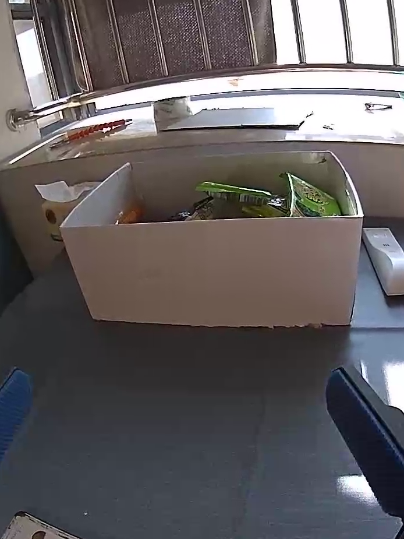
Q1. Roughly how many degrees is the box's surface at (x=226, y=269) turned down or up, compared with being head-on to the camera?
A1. 35 deg down

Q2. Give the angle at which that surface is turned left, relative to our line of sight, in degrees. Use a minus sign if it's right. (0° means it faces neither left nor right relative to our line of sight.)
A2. 6

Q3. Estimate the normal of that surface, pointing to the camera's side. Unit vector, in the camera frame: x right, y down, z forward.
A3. x=-0.15, y=0.56, z=-0.81

